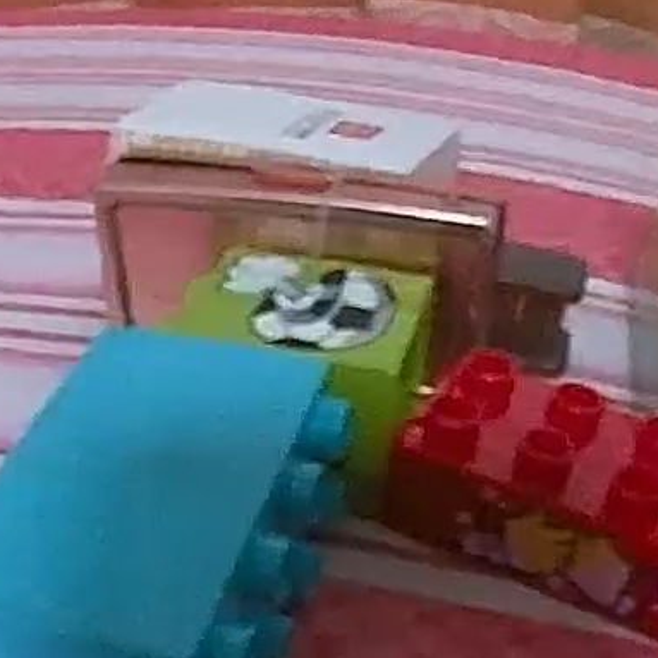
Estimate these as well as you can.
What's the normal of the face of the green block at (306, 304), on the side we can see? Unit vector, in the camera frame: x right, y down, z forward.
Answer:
[0.02, -0.83, -0.56]
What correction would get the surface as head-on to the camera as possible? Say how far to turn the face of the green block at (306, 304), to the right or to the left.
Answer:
Turn it 1 degree to the left
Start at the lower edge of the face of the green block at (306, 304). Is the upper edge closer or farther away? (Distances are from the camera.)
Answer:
Farther away
